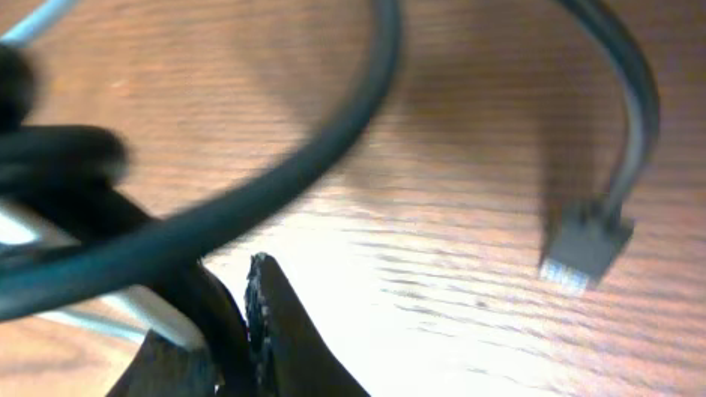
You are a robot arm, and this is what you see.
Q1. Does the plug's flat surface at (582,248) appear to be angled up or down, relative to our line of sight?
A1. Down

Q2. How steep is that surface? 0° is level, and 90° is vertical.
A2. 4°

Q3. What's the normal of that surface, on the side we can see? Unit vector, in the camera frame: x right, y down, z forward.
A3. x=-0.22, y=0.12, z=-0.97

